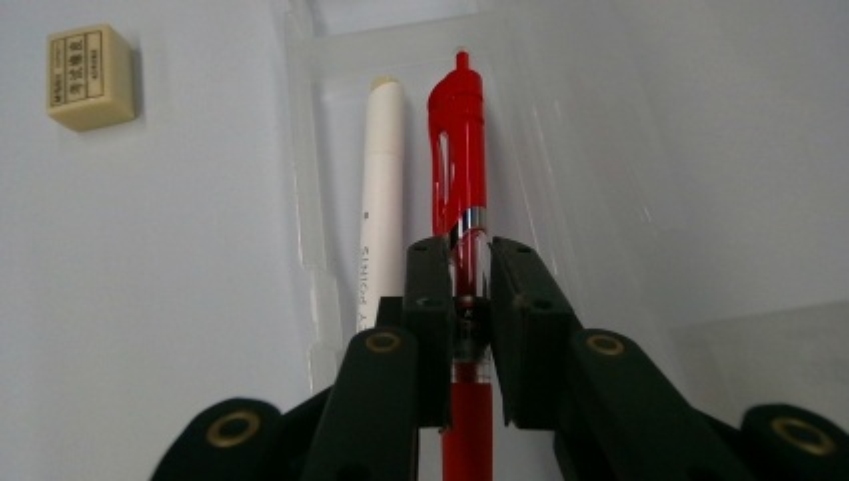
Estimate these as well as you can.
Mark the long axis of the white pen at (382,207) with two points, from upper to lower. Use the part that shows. (384,80) and (380,330)
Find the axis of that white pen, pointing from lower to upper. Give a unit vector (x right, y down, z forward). (-0.01, -0.96, 0.27)
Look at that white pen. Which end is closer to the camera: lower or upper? The lower end
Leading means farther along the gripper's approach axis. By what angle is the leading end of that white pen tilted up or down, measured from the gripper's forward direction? 56 degrees up
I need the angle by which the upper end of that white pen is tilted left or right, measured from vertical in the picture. 1 degree right
